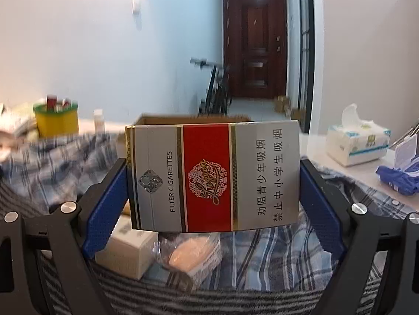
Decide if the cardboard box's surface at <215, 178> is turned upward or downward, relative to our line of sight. Down.
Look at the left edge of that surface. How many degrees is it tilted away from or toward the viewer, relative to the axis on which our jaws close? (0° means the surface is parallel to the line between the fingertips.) 0°.
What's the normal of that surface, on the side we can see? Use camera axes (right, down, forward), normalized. [-0.01, 0.08, -1.00]
